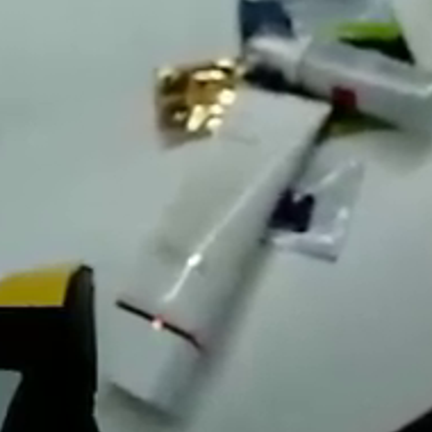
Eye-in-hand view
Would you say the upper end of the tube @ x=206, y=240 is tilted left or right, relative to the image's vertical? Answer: Right.
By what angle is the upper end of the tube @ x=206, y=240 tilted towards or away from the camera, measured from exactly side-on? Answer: 29° away.
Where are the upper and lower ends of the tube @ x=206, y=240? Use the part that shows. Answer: x=290, y=86 and x=126, y=393
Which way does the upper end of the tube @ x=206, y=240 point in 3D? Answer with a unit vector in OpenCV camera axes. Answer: x=0.43, y=-0.77, z=0.47
